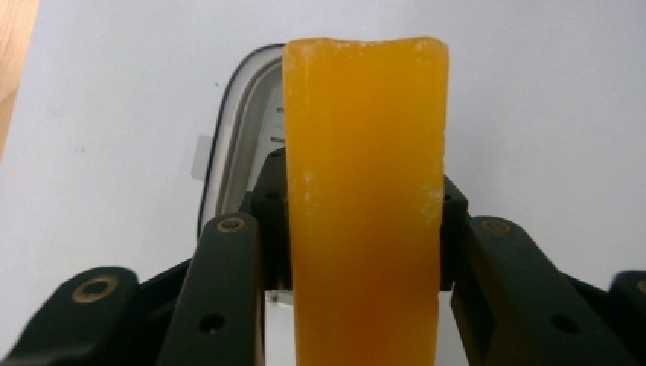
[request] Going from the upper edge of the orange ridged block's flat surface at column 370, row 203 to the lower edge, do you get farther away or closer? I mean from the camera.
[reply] farther away
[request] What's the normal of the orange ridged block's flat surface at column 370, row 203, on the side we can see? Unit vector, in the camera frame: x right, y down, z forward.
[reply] (0.04, 0.16, -0.99)
